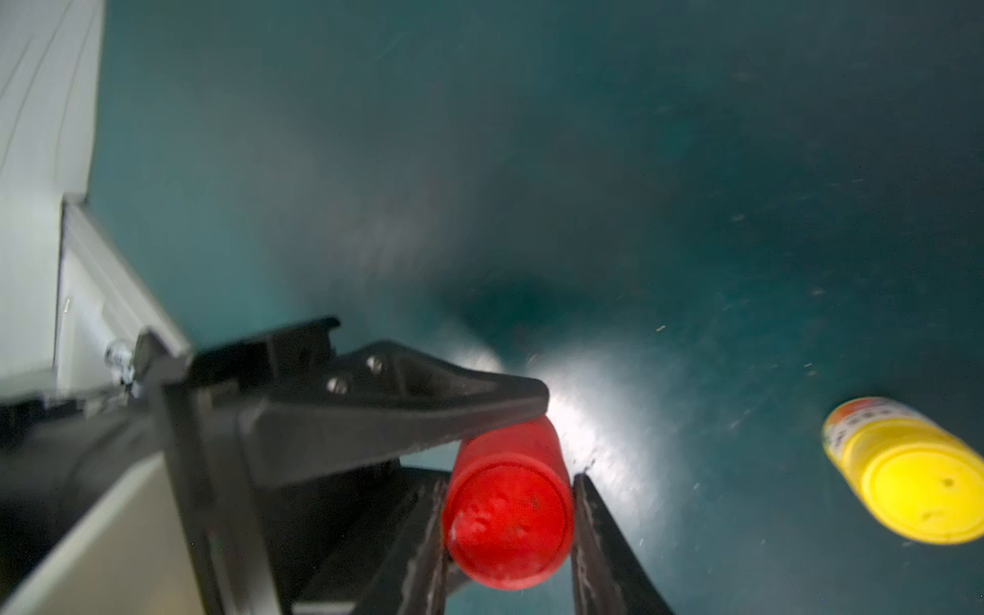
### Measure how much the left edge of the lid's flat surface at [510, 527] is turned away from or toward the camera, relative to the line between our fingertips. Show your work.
Normal (right, down, forward): [-0.10, -0.08, -0.99]
Line between the fingertips: [1.00, 0.01, -0.03]
Result: Away by 4 deg

